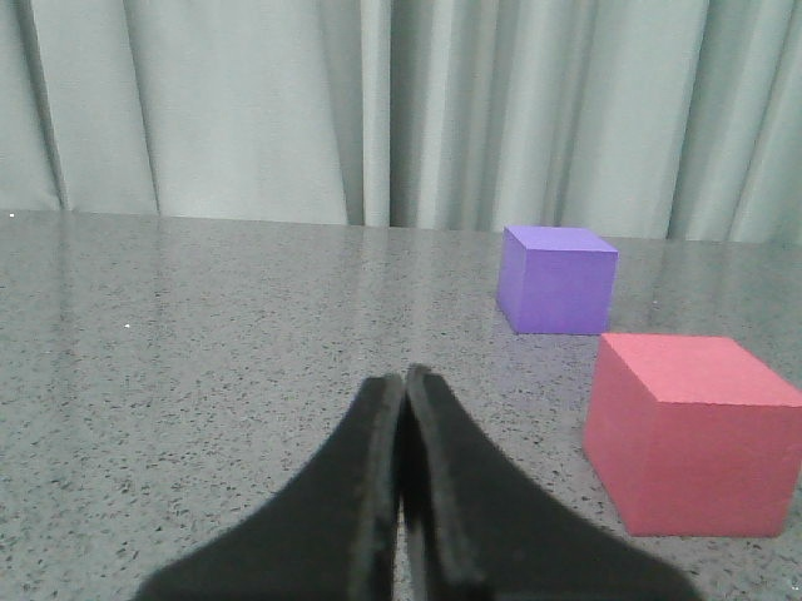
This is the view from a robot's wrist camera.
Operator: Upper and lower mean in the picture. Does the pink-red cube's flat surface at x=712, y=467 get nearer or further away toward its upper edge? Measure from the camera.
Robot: nearer
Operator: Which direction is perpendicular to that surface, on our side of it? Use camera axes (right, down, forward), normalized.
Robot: (0.01, 0.37, -0.93)
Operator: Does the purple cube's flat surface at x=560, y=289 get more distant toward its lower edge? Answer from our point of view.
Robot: yes
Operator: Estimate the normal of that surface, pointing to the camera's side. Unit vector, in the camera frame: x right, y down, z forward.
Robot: (0.06, 0.38, -0.92)
